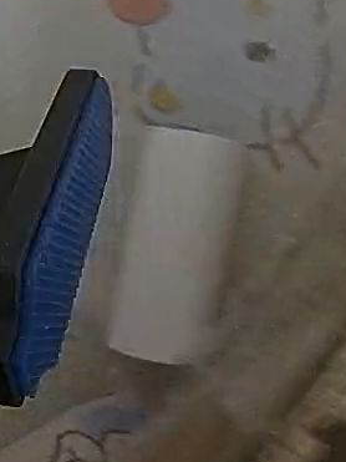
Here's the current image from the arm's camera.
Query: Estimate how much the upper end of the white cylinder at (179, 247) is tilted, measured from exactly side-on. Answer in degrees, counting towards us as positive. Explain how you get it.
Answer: Ends: upper (201, 132); lower (157, 362)
Axis, lower to upper (right, down, forward): (0.19, -0.98, -0.02)
Result: 3
